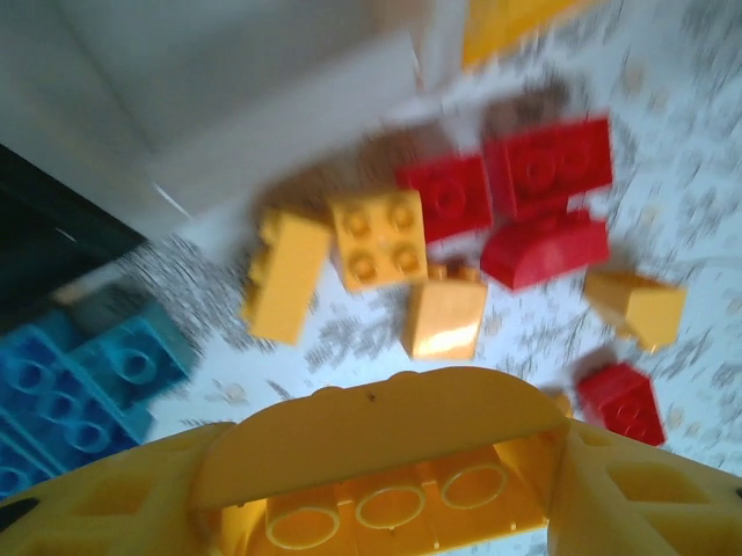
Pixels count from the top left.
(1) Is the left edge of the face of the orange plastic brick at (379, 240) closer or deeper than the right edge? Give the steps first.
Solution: Normal (right, down, forward): [0.21, 0.26, -0.94]
Result: closer
